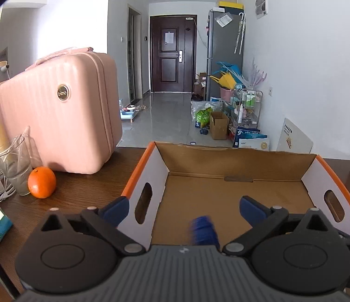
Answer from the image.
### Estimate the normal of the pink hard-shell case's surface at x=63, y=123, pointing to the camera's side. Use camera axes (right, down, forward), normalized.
[-0.04, 0.53, -0.85]

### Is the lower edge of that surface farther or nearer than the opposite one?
Farther

